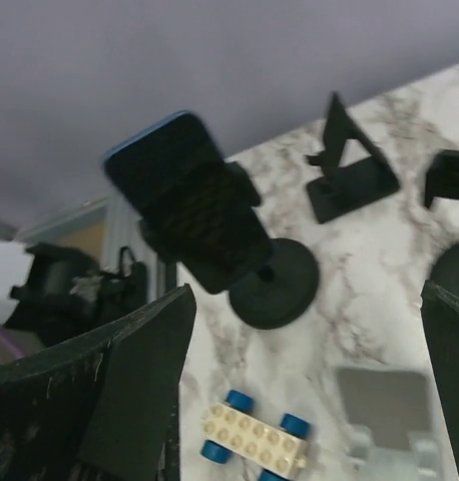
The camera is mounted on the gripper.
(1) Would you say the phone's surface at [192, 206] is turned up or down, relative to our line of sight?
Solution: down
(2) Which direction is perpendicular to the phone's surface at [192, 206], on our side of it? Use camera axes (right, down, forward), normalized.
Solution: (0.34, 0.50, -0.80)
